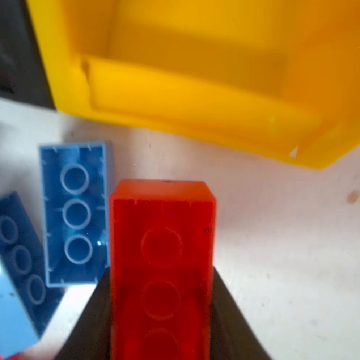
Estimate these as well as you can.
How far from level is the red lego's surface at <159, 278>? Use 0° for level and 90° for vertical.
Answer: 3 degrees
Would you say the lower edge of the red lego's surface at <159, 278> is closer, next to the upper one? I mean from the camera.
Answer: nope
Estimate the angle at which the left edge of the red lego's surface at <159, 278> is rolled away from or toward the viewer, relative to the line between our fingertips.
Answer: 2 degrees away
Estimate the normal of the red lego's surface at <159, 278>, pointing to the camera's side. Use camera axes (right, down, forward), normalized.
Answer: (0.08, 0.16, -0.98)
